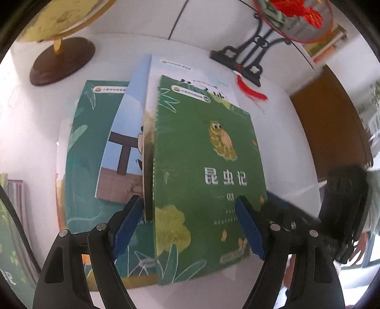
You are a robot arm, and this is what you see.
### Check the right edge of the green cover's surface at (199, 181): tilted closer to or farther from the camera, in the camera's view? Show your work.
Normal (right, down, forward): (0.48, -0.33, -0.81)
Result: Farther.

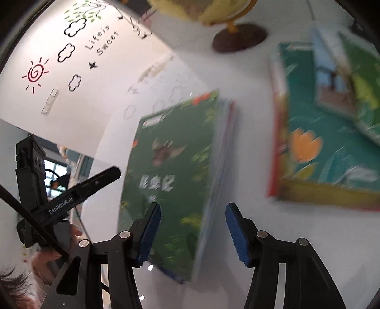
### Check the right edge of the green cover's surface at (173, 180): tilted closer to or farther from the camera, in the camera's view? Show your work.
Normal (right, down, forward): (-0.56, -0.34, -0.75)
Result: Closer.

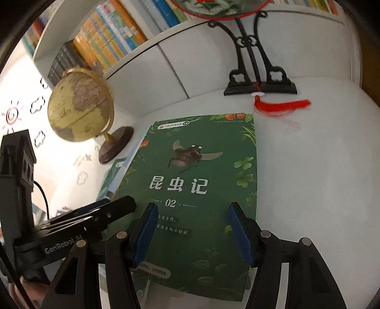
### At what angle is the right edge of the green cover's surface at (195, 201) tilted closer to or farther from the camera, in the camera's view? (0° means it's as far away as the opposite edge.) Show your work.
Normal (right, down, forward): (-0.31, -0.65, -0.70)
Result: Closer by 18 degrees.

